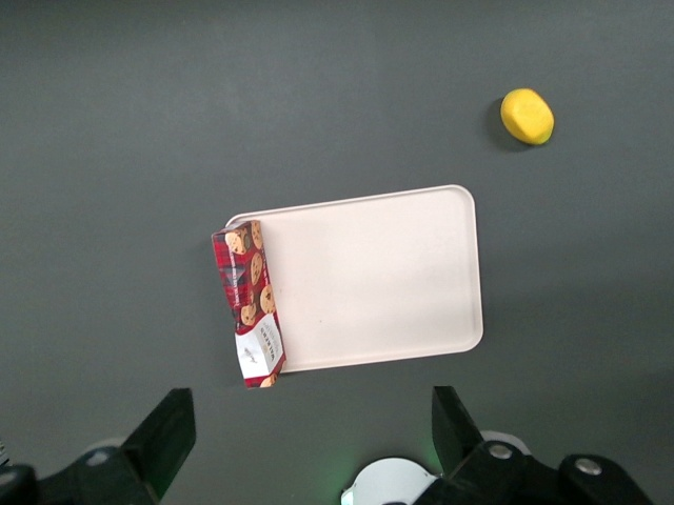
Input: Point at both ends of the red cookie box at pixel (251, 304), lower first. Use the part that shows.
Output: (270, 385) and (232, 224)
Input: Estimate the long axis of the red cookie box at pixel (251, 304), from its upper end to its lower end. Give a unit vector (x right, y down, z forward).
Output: x=0.15, y=0.95, z=0.28
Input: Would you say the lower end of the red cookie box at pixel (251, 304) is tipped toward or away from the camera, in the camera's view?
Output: Away from the camera
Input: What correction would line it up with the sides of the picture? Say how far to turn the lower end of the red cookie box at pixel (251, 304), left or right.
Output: Turn it 13 deg left
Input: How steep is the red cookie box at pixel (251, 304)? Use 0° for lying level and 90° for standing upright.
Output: 4 deg
